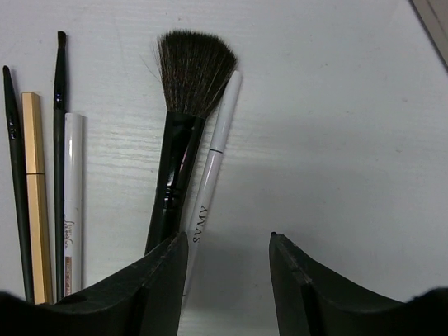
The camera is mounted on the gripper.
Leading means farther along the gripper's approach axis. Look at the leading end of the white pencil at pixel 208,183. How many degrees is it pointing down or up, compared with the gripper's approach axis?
44 degrees up.
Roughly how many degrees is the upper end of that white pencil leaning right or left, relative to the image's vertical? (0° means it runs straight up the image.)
14 degrees right.
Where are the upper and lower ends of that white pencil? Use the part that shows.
235,70 and 181,294
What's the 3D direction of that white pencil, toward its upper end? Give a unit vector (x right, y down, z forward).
[0.24, -0.97, 0.03]
